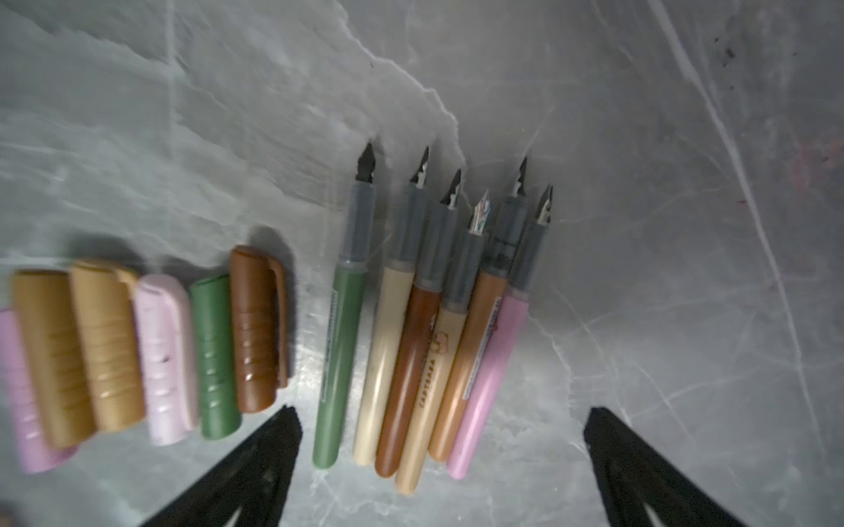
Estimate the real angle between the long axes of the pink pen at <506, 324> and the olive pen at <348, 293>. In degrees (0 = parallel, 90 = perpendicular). 7°
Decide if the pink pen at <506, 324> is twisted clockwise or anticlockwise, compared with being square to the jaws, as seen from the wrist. Clockwise
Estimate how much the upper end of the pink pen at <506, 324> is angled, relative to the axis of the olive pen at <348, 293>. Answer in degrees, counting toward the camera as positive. 0
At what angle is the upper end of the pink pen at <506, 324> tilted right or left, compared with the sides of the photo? 18° right
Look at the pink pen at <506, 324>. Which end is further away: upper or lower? The lower end
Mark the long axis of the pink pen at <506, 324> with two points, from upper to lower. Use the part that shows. <551, 185> and <455, 479>
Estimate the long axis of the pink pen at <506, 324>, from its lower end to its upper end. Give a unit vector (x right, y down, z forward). (0.28, -0.94, -0.16)
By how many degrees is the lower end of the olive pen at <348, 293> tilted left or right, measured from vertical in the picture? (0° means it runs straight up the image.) 8° left
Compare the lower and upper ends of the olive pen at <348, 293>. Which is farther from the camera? The lower end
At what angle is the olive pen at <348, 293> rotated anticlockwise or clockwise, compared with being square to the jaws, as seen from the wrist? 11° clockwise
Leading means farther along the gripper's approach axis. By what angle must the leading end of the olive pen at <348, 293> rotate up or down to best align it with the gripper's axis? Turn it 69° down
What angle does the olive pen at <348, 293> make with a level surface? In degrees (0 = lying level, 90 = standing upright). 3°
